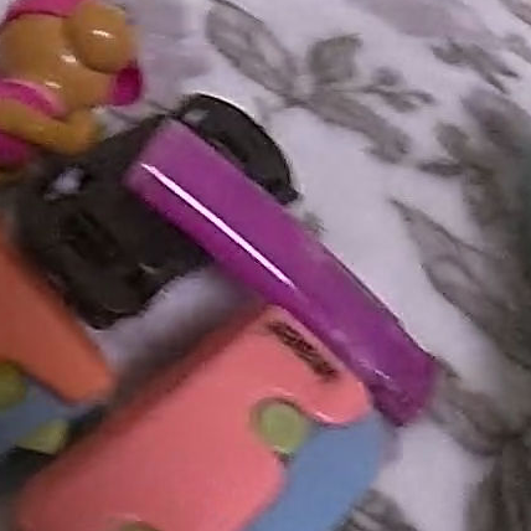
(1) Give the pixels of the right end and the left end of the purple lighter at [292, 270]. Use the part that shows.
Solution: [429, 403] and [142, 150]
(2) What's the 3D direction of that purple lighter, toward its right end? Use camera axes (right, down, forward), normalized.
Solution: x=0.76, y=0.62, z=0.22
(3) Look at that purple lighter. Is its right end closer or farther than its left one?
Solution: farther
